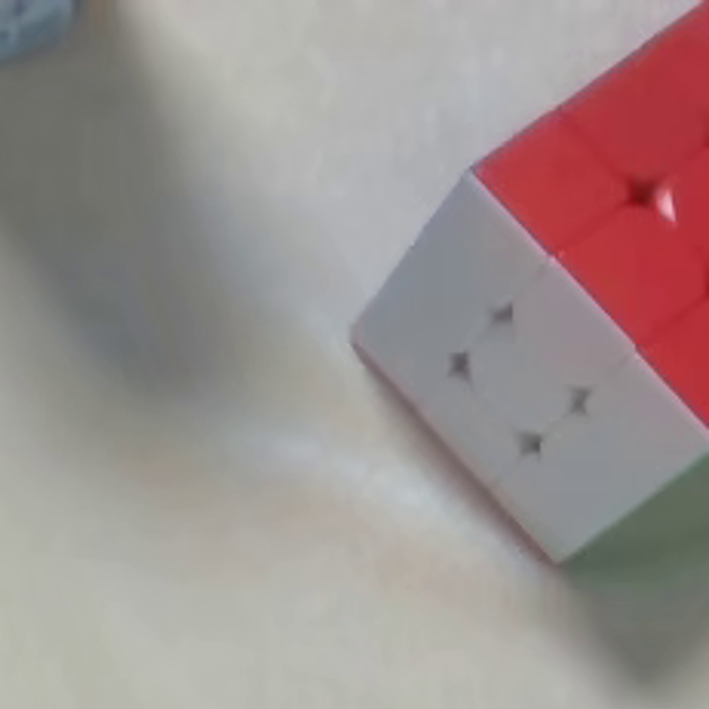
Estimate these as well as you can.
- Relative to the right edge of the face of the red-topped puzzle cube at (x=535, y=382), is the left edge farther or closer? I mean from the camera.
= farther
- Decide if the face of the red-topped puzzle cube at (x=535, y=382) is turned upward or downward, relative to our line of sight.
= down
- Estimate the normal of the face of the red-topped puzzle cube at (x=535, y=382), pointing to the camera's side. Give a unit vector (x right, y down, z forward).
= x=-0.68, y=0.50, z=-0.54
